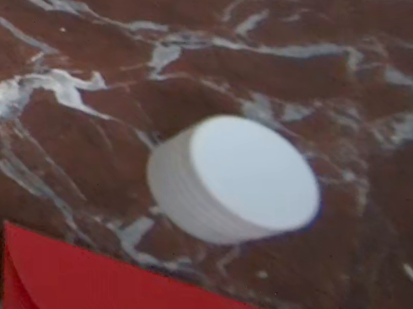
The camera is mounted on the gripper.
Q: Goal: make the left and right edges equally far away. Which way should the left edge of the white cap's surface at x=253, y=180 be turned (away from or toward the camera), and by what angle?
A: Turn it 30 degrees away from the camera.
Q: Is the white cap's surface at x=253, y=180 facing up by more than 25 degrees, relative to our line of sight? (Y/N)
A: N
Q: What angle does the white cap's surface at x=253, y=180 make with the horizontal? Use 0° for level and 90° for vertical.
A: 2 degrees.
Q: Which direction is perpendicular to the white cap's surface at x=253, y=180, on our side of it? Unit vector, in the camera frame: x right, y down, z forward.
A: (0.45, -0.27, -0.85)
